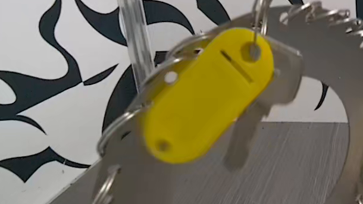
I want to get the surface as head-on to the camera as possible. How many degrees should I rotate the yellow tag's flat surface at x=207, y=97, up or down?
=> Turn it up by 11 degrees
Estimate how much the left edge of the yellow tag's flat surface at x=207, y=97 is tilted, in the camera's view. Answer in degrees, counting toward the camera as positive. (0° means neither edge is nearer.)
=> -4
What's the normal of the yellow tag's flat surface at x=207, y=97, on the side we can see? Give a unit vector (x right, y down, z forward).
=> [-0.13, 0.20, -0.97]
